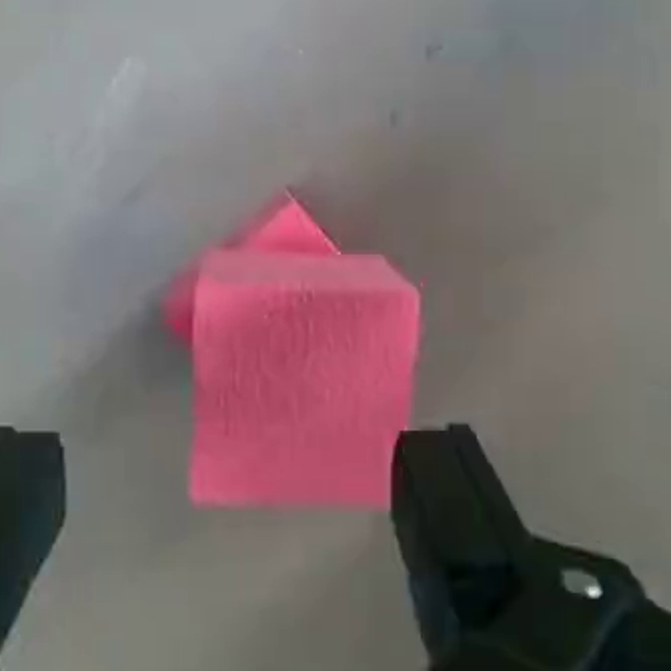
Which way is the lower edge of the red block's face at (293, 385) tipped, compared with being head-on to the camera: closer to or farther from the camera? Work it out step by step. Normal (right, down, forward): [0.11, 0.26, -0.96]
Result: Farther.
